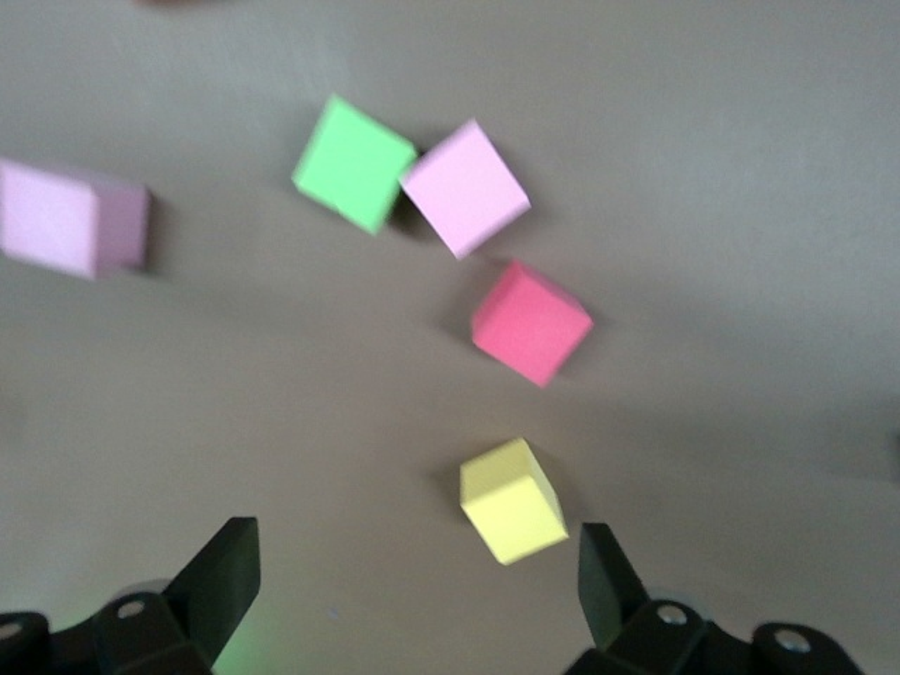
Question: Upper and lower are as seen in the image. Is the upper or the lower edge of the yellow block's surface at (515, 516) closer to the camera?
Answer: The upper edge.

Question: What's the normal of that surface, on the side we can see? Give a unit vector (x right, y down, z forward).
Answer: x=0.02, y=0.31, z=-0.95

